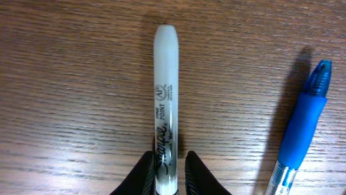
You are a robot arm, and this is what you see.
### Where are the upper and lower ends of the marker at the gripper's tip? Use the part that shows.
(166, 24) and (166, 194)

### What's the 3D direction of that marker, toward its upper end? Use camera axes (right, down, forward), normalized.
x=0.01, y=-0.96, z=-0.26

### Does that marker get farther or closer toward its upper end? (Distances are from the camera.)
closer

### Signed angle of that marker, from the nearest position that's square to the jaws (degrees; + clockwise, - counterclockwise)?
0

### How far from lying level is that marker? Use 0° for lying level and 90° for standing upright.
2°

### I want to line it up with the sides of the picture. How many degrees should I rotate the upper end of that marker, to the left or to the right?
0°

